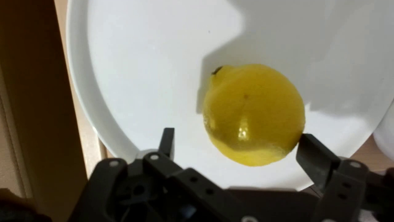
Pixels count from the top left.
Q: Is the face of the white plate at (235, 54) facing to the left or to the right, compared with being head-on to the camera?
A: right
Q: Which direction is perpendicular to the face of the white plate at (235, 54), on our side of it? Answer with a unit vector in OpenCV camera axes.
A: [0.08, 0.26, -0.96]
